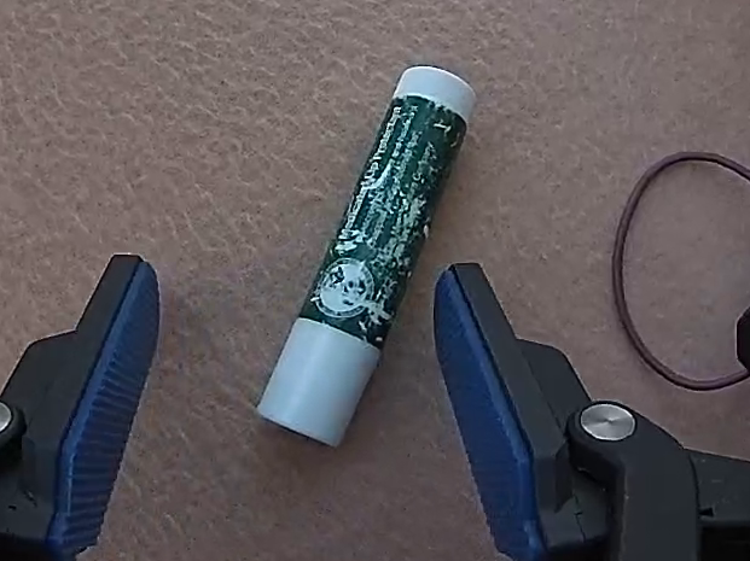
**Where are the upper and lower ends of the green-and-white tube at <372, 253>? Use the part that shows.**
<441, 70> and <297, 432>

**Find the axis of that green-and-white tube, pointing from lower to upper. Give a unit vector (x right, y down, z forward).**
x=0.35, y=-0.92, z=0.18

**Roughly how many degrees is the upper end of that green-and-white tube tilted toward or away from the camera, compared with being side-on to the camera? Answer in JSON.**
{"direction": "away", "degrees": 13}

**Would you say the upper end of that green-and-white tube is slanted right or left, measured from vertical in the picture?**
Right.

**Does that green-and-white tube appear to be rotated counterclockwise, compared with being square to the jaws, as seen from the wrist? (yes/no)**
No.

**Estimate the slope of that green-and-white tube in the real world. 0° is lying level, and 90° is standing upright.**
1°.

